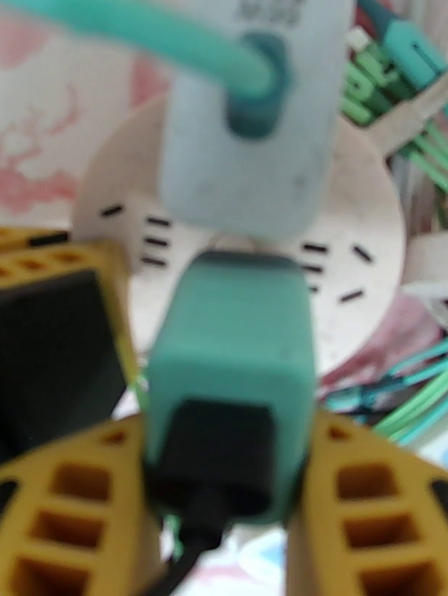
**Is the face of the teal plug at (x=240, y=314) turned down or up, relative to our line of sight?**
up

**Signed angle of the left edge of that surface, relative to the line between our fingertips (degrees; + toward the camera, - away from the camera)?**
6

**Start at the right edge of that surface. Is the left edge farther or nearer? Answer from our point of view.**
nearer

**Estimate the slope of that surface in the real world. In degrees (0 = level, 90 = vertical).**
90 degrees

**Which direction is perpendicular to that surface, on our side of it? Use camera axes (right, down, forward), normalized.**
[0.09, -0.91, -0.41]

